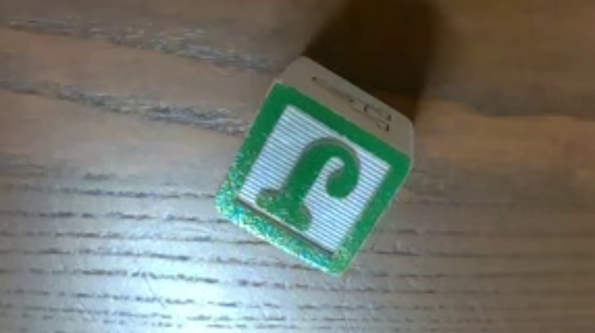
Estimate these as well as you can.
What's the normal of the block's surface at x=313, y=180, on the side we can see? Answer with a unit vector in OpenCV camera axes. (-0.16, 0.29, -0.94)
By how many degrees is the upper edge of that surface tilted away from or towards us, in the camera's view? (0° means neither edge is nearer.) 18° towards
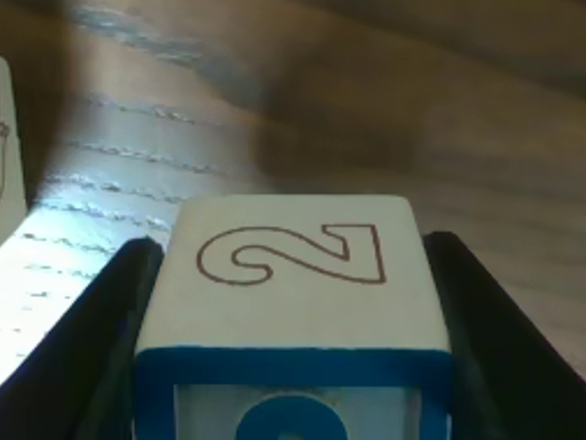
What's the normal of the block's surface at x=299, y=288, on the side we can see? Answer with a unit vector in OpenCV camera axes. (0.00, -0.87, -0.50)
